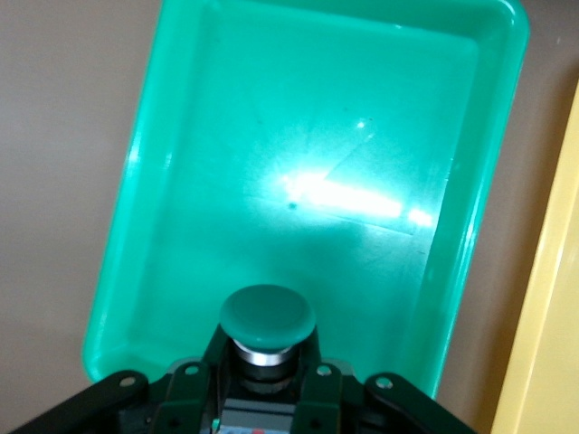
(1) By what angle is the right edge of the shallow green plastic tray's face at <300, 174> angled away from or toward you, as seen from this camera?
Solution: 5° toward
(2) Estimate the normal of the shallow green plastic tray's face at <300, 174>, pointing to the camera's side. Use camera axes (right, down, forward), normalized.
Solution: x=-0.13, y=0.00, z=-0.99
